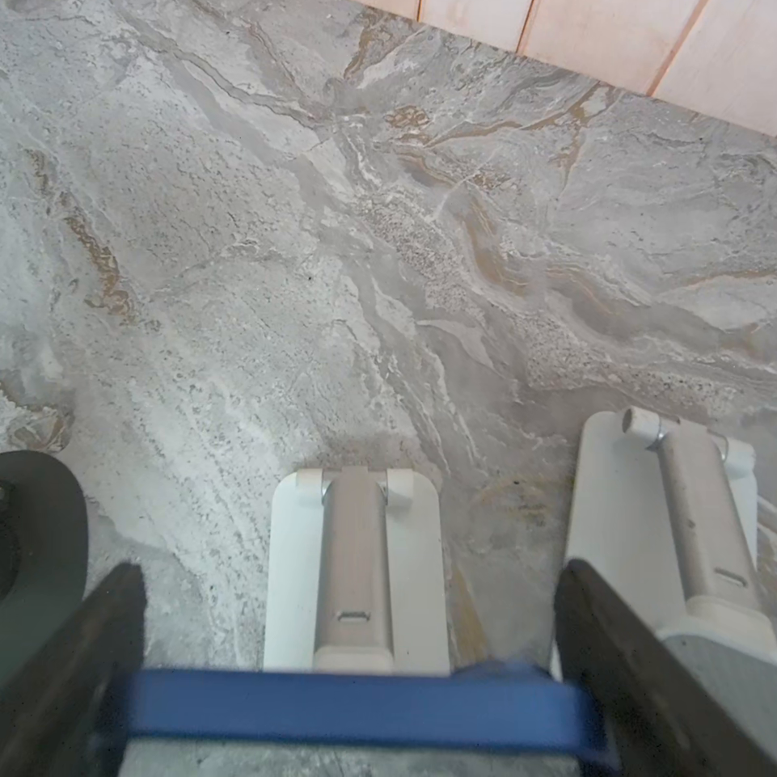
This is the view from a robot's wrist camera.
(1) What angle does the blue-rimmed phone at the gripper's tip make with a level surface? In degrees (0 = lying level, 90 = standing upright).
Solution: 1°
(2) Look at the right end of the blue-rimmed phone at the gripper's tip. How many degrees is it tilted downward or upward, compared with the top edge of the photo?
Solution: down by 2°
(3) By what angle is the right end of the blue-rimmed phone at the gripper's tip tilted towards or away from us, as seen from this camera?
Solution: 0°
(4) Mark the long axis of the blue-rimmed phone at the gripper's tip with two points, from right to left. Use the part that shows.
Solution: [601, 719] and [125, 703]
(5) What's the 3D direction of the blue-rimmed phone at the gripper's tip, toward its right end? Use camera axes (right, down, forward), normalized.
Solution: [1.00, 0.01, 0.05]
